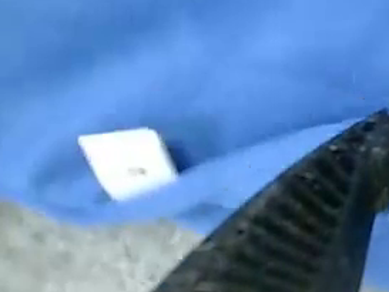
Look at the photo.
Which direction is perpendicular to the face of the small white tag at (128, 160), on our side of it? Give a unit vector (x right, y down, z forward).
x=-0.37, y=0.35, z=-0.86
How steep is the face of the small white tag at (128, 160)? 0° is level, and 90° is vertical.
6 deg.
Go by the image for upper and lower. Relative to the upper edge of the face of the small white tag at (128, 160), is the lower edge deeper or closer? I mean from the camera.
Deeper.
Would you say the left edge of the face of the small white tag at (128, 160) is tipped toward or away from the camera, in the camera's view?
Away from the camera.
